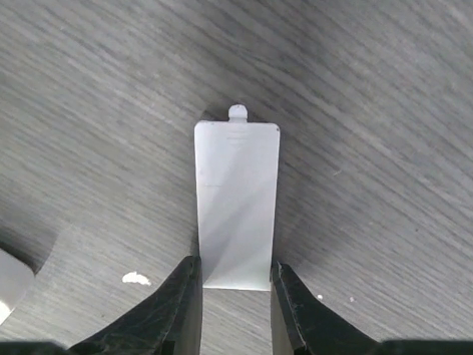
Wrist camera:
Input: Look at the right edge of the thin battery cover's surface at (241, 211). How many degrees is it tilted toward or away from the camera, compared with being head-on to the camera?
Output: toward the camera by 2°
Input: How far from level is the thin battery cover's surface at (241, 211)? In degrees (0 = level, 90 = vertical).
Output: 2°
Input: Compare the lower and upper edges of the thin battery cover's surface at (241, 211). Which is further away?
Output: the lower edge
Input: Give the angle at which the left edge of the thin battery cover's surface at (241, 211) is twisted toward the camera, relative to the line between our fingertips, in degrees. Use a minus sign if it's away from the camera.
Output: -1
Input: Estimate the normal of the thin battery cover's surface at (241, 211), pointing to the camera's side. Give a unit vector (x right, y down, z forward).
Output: (-0.04, 0.48, -0.88)
